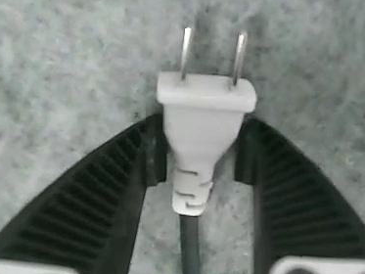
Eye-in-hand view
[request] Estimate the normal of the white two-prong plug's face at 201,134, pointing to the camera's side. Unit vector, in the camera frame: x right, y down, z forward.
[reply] (-0.01, 0.59, -0.81)
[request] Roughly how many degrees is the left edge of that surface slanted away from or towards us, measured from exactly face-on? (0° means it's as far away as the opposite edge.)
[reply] 2° towards us
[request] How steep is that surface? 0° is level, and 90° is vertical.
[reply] 8°
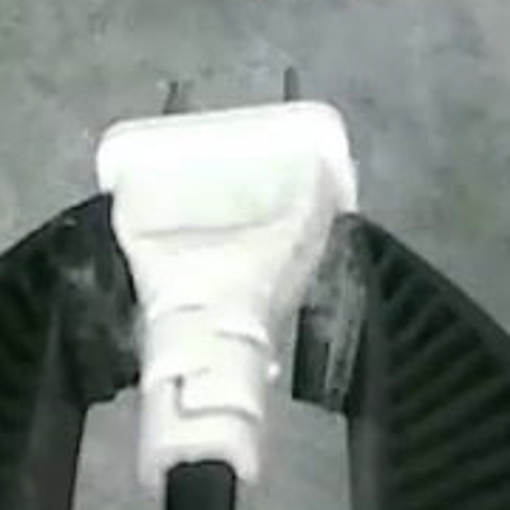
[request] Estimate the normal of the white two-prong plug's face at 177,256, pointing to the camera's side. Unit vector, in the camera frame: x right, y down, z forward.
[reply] (-0.04, -0.49, -0.87)
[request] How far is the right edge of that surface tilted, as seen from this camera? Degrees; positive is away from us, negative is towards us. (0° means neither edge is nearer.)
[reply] -6
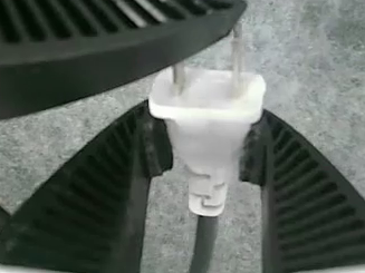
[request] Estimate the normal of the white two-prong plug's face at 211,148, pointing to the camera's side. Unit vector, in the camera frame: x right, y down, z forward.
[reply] (-0.11, 0.71, -0.70)
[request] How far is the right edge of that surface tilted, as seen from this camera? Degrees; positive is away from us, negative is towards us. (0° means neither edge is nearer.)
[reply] -6
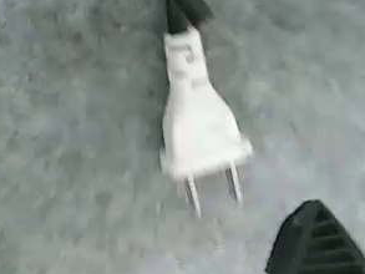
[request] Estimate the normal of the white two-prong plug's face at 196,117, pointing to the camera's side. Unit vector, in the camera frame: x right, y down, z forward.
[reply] (0.33, 0.34, -0.88)
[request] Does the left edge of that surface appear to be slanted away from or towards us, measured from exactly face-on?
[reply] Towards us
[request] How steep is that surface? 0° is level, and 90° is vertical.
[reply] 6°
